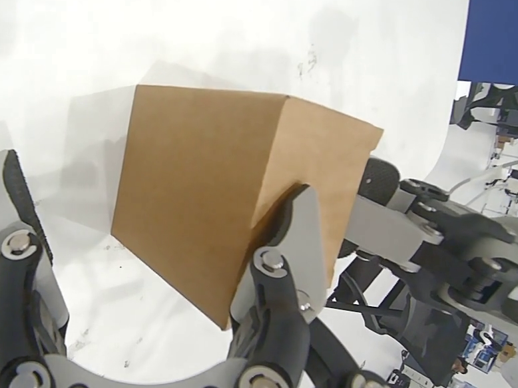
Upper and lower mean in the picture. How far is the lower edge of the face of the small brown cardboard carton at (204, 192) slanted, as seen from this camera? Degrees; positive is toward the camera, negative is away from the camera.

-2

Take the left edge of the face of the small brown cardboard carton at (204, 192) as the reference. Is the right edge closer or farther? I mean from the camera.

Closer

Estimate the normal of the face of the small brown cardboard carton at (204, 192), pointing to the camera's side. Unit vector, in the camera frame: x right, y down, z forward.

x=-0.50, y=0.04, z=-0.87

